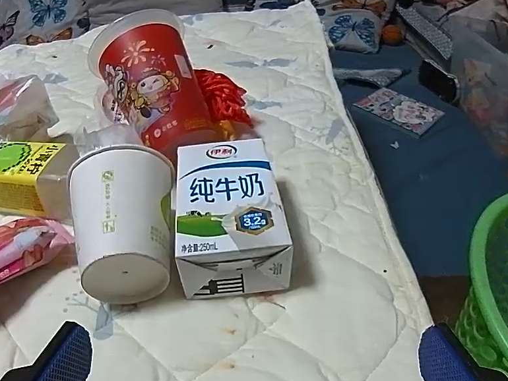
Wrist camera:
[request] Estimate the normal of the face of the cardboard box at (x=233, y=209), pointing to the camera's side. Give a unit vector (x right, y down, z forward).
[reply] (-0.03, -0.77, -0.63)
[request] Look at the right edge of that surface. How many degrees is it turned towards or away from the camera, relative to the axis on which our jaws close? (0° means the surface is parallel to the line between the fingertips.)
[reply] 2 degrees towards the camera
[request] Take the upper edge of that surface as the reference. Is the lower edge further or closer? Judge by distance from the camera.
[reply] Closer
